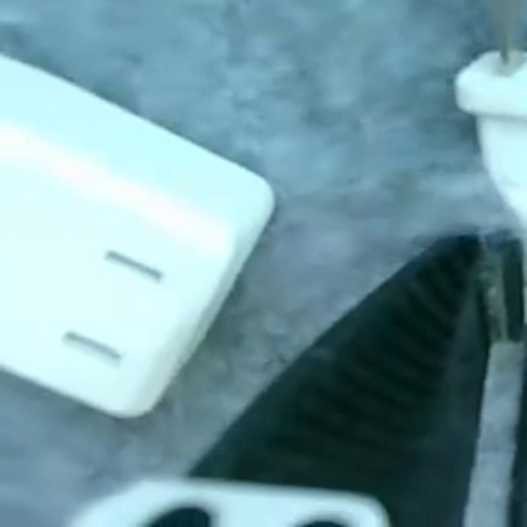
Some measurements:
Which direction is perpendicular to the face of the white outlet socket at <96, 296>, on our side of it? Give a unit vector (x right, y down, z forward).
[-0.24, 0.40, -0.88]

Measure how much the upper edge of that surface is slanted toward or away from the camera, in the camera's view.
Toward the camera by 27 degrees

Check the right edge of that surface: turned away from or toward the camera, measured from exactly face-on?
Toward the camera

